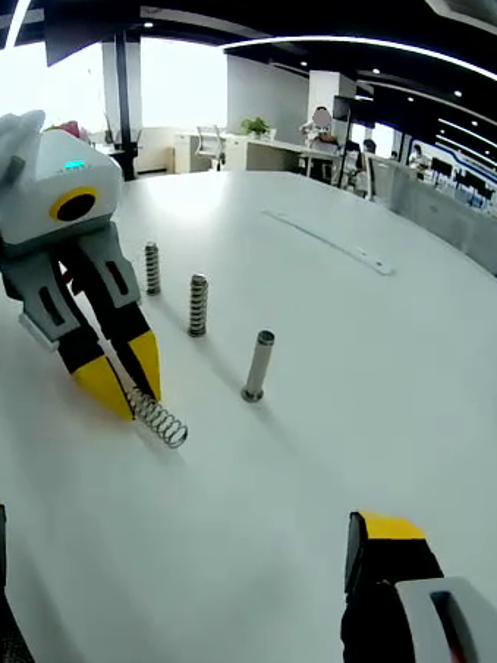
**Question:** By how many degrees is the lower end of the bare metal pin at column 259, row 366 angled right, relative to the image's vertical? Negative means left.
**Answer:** -14

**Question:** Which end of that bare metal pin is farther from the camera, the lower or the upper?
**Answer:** Lower

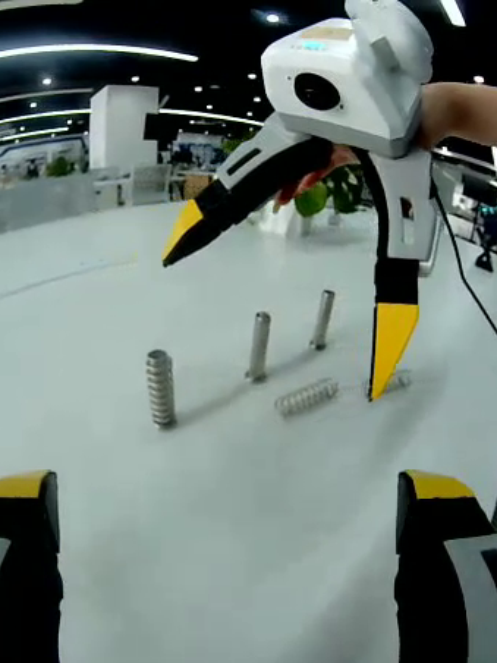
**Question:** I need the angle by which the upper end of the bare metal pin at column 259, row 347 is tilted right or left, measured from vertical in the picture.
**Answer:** Right by 7°

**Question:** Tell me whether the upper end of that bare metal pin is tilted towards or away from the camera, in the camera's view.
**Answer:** Towards

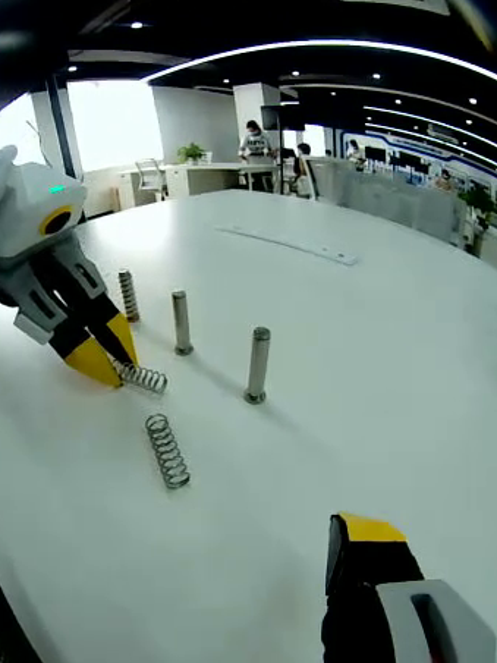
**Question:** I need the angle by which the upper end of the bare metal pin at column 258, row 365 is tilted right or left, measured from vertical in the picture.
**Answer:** Right by 6°

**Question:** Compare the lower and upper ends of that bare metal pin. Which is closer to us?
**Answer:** Upper

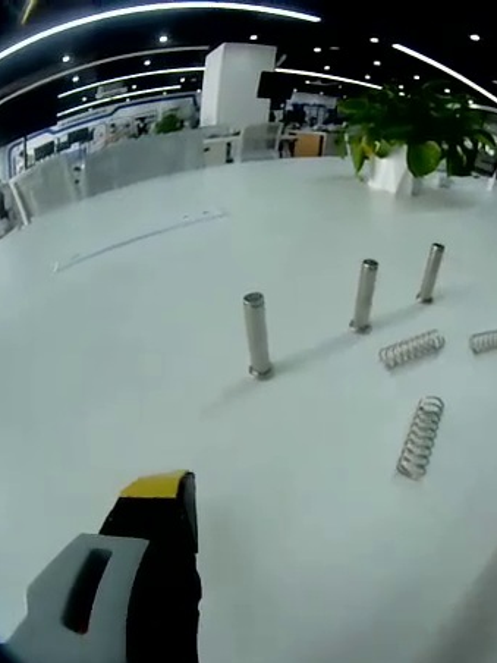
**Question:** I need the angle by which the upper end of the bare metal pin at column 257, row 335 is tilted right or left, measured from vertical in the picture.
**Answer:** Left by 6°

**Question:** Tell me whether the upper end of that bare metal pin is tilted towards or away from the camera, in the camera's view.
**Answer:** Towards

